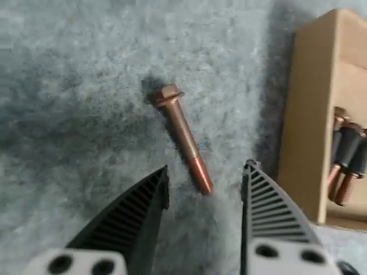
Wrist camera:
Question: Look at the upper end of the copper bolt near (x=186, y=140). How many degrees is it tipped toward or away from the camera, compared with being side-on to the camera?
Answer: Toward by 15°.

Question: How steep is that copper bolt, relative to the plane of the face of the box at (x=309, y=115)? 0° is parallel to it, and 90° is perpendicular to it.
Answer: 39°.

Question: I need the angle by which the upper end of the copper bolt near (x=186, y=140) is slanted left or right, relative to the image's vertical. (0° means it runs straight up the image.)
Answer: Left by 23°.

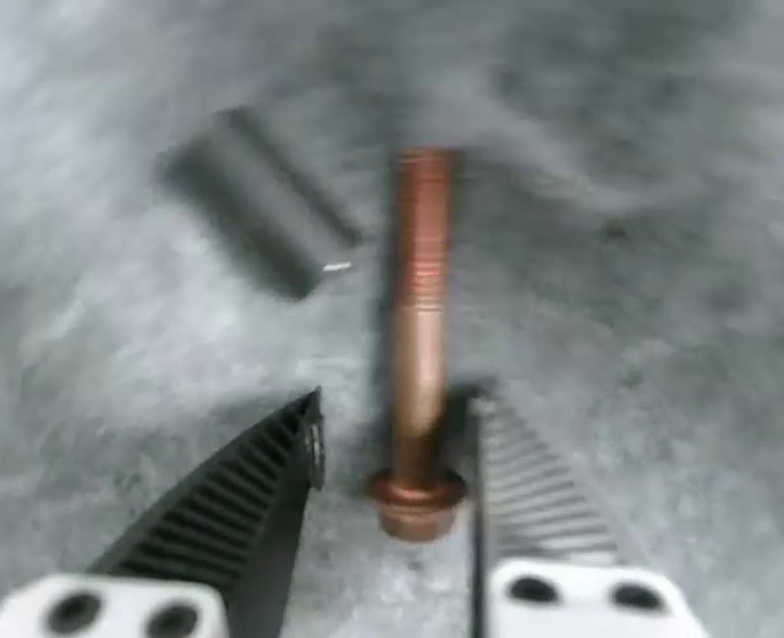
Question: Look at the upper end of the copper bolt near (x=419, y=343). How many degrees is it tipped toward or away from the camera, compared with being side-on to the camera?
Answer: Toward by 12°.

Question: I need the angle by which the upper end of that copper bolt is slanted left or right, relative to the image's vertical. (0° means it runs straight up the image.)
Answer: Right by 2°.

